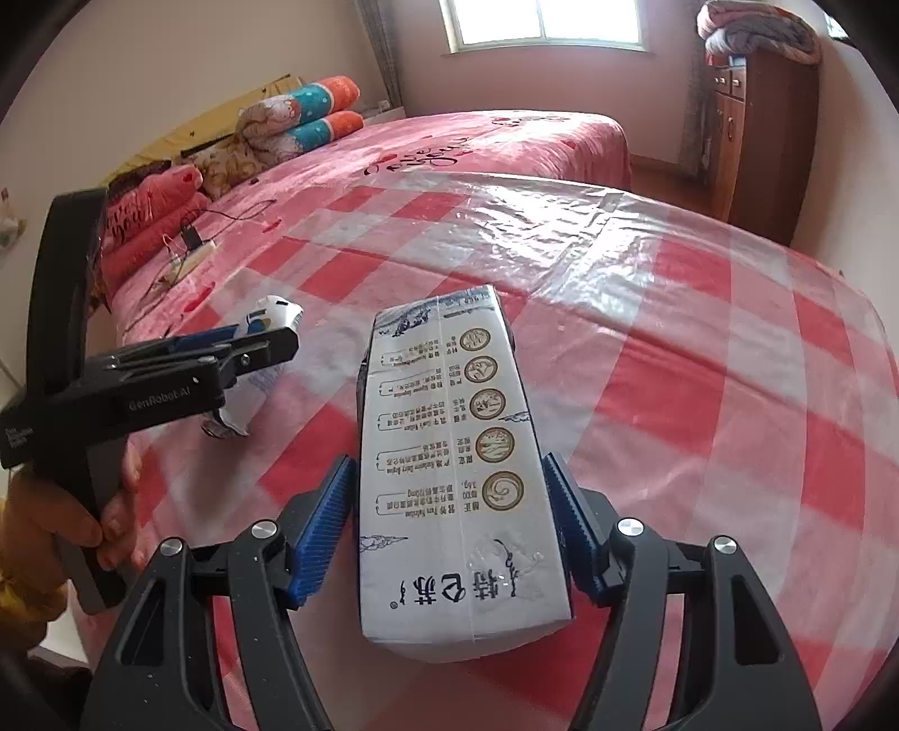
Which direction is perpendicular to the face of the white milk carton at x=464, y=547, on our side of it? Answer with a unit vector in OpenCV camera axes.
x=-0.21, y=-0.73, z=-0.65
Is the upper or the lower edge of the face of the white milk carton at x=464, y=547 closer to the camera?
Lower
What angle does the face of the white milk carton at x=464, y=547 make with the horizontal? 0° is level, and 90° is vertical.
9°
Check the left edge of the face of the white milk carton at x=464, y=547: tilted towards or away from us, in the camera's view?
Away
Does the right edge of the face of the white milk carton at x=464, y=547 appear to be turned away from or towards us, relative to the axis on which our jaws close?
Towards
